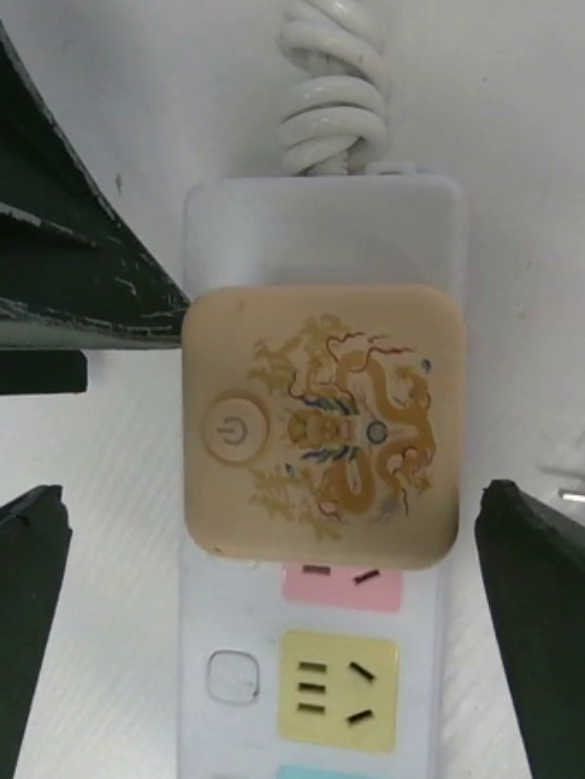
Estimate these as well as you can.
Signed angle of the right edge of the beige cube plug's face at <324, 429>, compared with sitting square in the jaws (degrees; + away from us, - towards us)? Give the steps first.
Normal (right, down, forward): [-0.19, 0.08, -0.98]
Line between the fingertips: [1.00, 0.00, 0.01]
Result: -12
